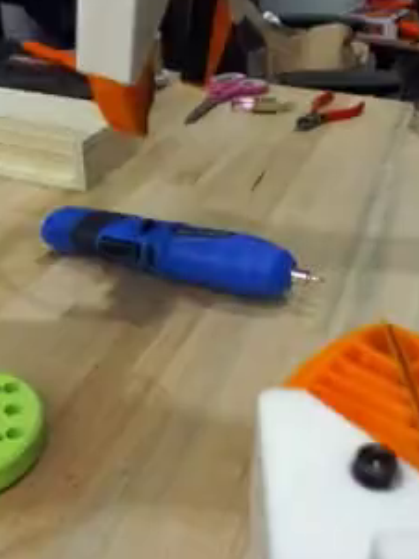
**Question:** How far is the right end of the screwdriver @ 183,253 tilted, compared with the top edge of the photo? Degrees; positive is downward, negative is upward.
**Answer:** 13

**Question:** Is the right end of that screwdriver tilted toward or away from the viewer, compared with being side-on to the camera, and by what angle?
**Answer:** 25 deg toward the viewer

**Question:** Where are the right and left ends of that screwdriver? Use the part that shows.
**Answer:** 319,283 and 43,222

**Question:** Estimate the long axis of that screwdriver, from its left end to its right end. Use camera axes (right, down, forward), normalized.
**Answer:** (0.91, 0.21, -0.36)

